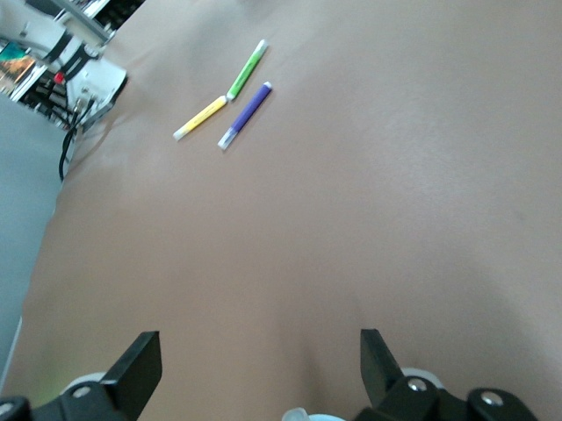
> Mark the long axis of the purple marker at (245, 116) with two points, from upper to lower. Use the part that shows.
(270, 83) and (220, 148)
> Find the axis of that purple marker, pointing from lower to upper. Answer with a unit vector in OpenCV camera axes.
(0.60, -0.80, 0.00)
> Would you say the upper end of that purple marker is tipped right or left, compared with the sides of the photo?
Right.
